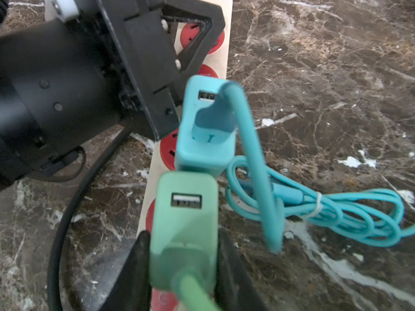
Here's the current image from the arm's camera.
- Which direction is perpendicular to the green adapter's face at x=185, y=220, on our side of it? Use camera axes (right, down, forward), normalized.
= [0.12, -0.24, -0.96]
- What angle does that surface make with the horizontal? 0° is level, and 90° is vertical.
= 8 deg
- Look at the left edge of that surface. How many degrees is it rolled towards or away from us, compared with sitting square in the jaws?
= Towards us by 1 deg
